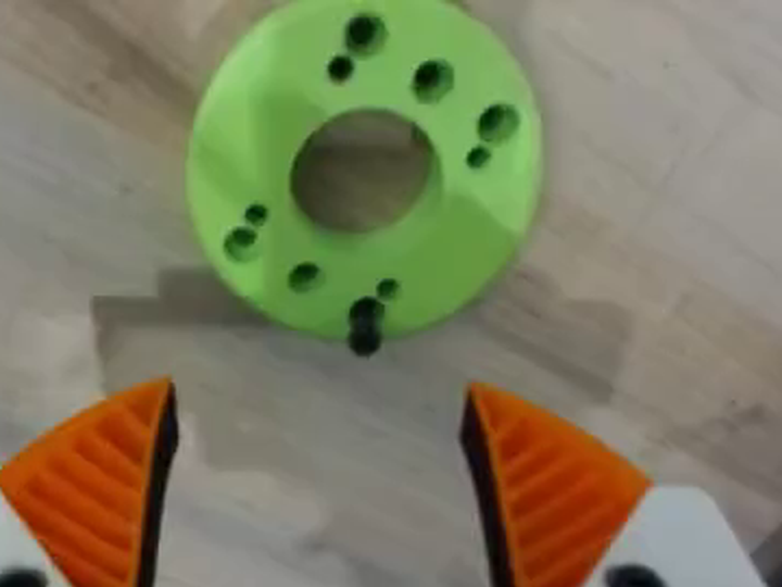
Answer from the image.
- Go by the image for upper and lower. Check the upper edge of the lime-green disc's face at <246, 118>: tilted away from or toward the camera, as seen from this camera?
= toward
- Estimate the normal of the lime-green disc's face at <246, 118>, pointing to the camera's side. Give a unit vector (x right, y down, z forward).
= [0.12, 0.43, -0.90]
